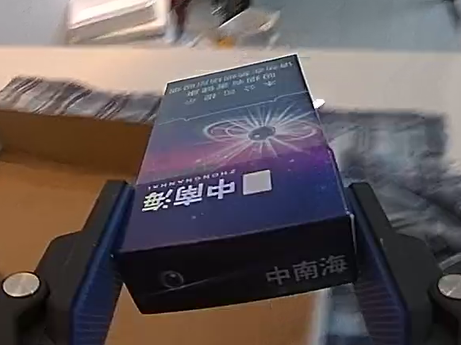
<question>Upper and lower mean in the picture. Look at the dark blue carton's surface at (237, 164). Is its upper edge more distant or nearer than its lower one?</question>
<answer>More distant</answer>
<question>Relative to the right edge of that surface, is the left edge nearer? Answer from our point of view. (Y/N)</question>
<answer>N</answer>
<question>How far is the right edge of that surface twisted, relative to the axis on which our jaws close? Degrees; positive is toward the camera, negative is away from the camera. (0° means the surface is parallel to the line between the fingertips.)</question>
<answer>12</answer>
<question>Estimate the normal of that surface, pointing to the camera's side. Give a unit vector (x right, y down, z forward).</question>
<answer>(-0.20, -0.80, -0.57)</answer>
